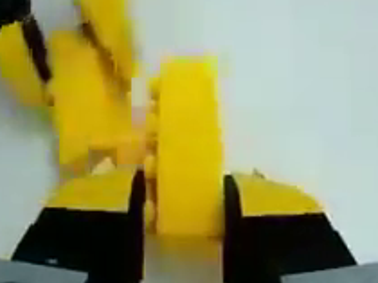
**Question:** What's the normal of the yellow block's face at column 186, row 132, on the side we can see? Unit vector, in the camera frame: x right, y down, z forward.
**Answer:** (-0.02, -0.54, -0.84)

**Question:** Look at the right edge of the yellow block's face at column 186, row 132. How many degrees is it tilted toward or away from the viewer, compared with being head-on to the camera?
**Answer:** 2° toward the viewer.

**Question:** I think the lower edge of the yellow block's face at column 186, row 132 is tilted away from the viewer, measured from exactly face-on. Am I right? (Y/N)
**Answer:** N

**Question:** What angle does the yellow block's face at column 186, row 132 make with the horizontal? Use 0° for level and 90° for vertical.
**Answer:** 3°.

